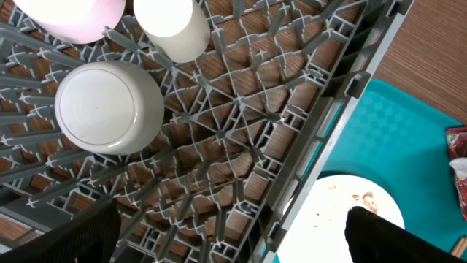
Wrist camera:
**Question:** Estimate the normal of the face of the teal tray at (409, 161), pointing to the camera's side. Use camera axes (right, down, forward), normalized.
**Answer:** x=0.01, y=0.08, z=-1.00

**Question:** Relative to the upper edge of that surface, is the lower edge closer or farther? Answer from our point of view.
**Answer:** Farther

